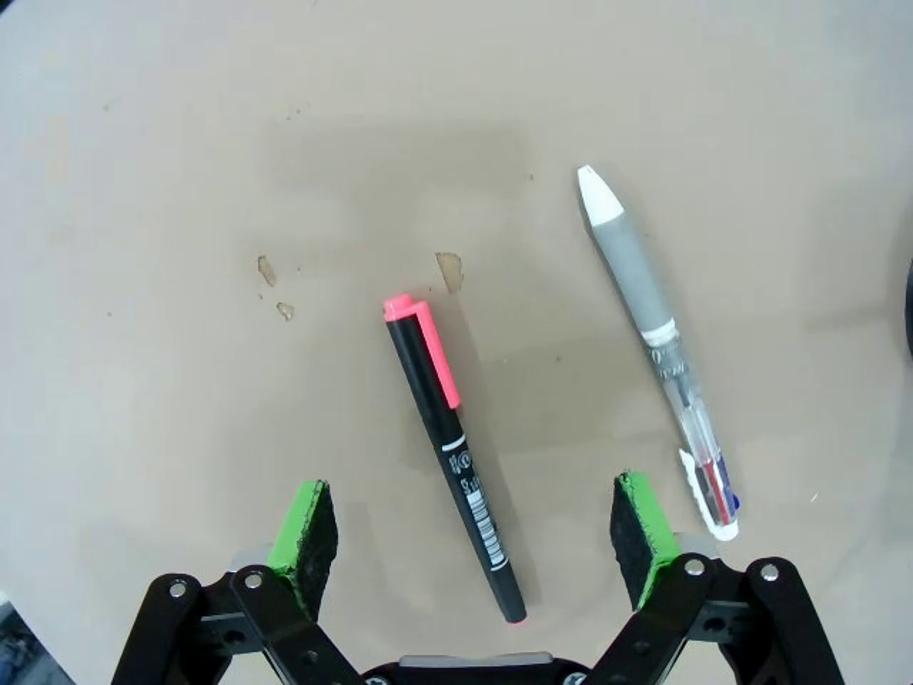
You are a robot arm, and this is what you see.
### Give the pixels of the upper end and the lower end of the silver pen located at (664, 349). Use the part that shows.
(582, 167) and (729, 539)

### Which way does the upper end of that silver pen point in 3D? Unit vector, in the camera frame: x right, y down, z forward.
(-0.48, -0.85, -0.23)

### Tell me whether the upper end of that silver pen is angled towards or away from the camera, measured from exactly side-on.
Towards

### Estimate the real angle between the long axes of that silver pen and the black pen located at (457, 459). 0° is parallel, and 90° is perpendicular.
11 degrees

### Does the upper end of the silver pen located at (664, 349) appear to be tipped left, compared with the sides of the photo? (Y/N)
Y

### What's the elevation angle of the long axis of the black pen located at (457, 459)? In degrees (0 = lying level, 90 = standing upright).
0 degrees

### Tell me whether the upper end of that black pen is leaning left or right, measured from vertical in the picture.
Left

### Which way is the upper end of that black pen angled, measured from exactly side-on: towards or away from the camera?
Towards

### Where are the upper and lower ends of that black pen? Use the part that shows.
(400, 295) and (516, 622)

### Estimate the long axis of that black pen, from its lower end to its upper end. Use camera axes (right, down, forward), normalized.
(-0.30, -0.93, -0.23)

